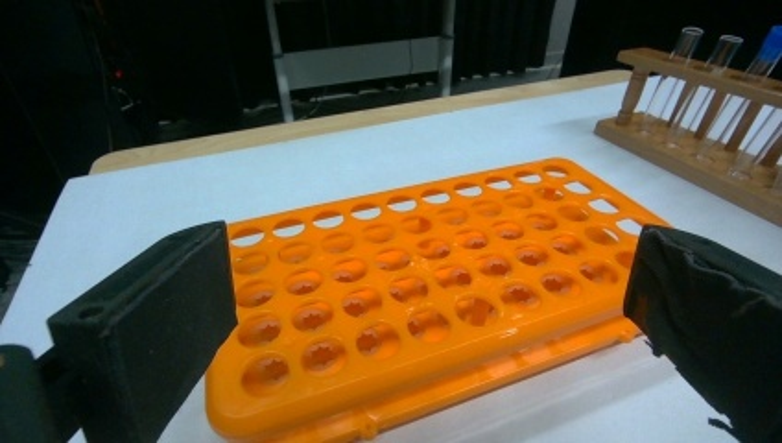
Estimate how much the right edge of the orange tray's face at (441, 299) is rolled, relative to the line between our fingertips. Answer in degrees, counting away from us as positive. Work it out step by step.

Normal (right, down, forward): [-0.02, -0.80, -0.60]
Line between the fingertips: [1.00, 0.00, 0.00]
Result: -1

